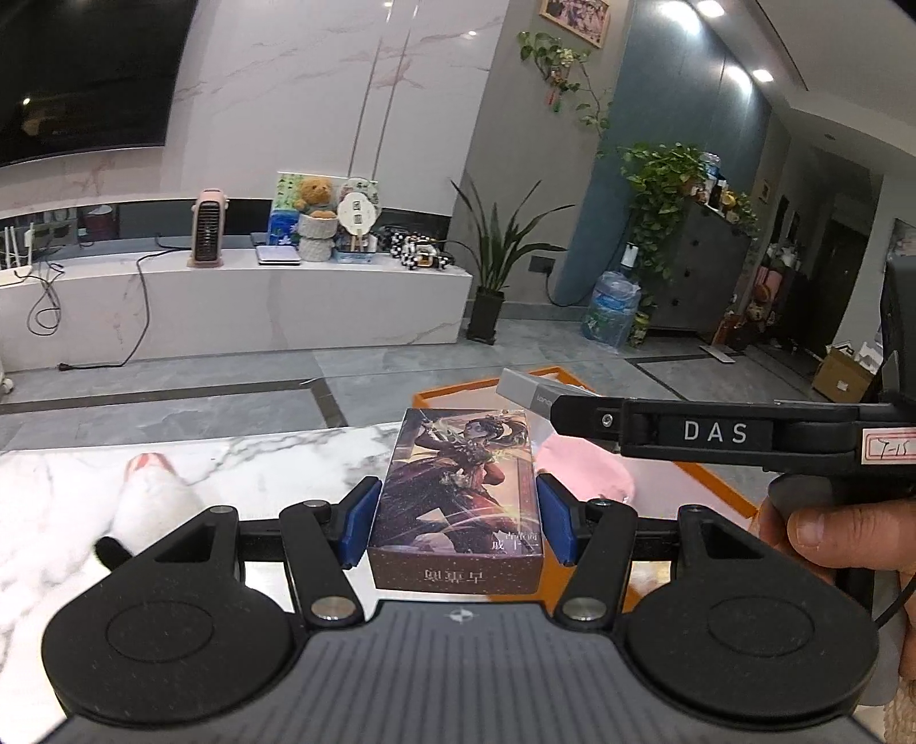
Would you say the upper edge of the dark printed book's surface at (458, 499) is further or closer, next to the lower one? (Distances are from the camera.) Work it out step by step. Normal (right, down, forward): [0.02, -0.90, -0.43]
Result: further
